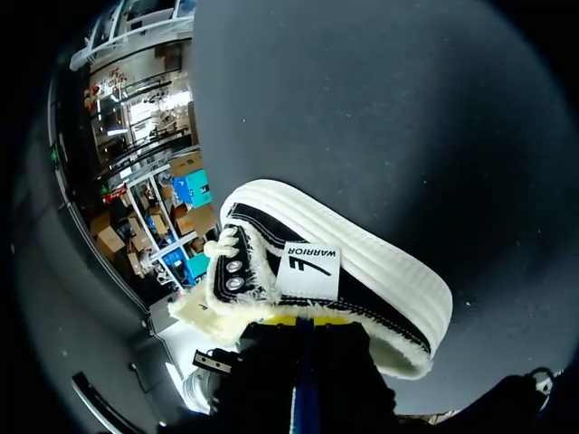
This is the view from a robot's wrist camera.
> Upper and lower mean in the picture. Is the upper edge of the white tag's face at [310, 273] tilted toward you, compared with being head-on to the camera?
no
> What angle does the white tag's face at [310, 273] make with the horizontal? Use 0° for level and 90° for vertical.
76 deg
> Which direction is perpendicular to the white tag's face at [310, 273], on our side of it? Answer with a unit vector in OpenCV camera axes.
[-0.15, -0.64, -0.76]
